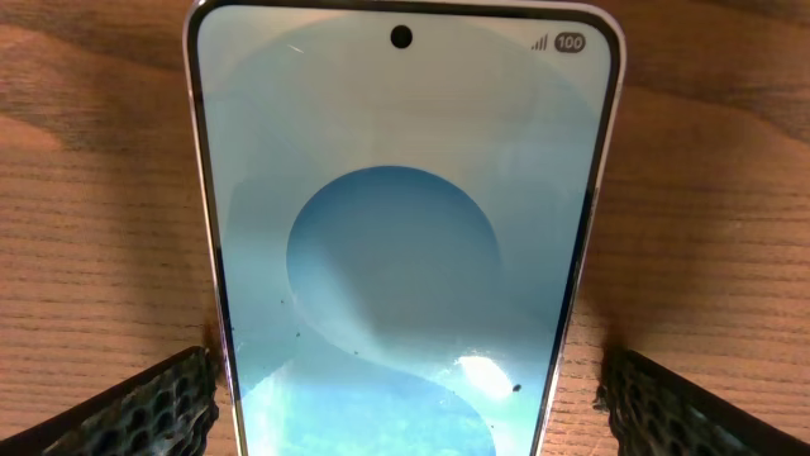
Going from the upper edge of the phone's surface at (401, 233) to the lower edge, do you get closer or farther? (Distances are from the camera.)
Farther.
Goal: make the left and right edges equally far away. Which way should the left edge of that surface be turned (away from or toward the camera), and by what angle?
Turn it toward the camera by 1°.
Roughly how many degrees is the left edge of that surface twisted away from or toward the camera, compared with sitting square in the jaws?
0°.
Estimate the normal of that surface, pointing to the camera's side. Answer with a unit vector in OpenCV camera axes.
(-0.02, 0.33, -0.94)
